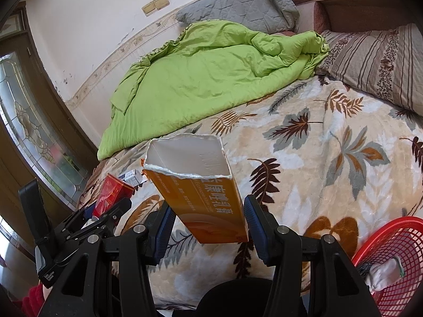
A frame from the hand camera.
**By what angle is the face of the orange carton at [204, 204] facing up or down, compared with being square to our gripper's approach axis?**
Down by 24 deg

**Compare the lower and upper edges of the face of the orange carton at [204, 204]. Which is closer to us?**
The upper edge

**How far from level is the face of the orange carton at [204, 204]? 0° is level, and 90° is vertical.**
89 deg

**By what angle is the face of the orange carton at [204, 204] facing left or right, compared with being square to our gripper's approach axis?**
Left by 5 deg

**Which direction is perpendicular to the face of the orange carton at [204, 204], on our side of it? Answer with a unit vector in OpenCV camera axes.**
x=-0.07, y=0.64, z=-0.76

